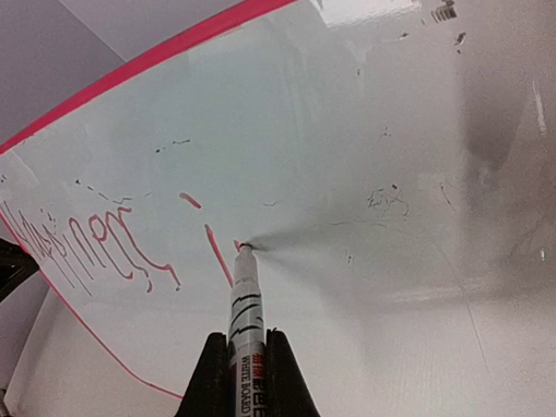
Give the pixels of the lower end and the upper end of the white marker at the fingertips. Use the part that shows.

(247, 416) and (246, 243)

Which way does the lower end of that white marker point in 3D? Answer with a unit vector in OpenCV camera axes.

[0.08, 0.35, -0.93]

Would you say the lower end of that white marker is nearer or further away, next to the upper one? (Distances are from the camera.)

Nearer

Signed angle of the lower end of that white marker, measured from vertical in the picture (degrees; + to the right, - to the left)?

0

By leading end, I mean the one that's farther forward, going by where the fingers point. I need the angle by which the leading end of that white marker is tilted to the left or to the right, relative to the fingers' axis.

0 degrees

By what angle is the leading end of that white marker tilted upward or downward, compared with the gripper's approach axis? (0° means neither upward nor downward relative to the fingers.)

Downward by 14 degrees

